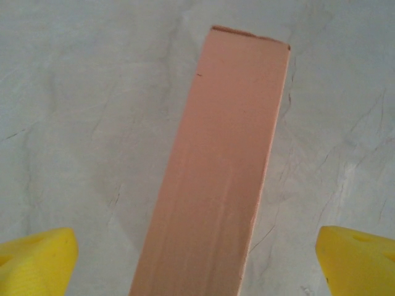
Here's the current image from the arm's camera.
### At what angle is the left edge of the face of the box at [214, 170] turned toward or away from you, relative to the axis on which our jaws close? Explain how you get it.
Normal (right, down, forward): [-0.04, -0.24, -0.97]
Line between the fingertips: [1.00, -0.01, 0.01]
Result: Away by 3°.

